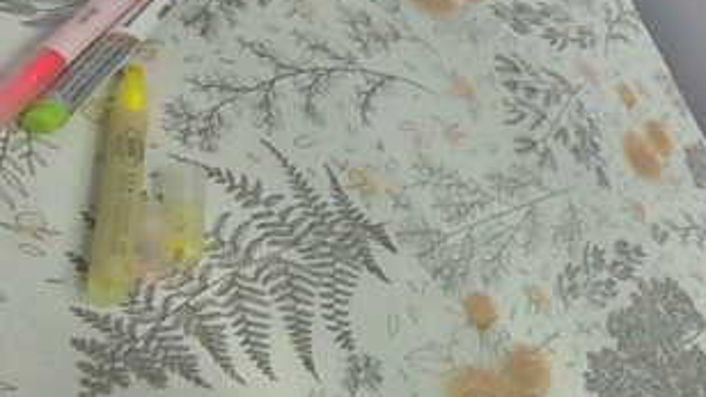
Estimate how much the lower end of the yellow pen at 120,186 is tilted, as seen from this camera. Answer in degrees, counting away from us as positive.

-38

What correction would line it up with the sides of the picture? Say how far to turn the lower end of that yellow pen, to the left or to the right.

Turn it 7° right.

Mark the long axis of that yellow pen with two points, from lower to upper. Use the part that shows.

106,306 and 134,66

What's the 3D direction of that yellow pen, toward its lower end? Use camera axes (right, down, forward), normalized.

(0.00, 0.79, -0.61)

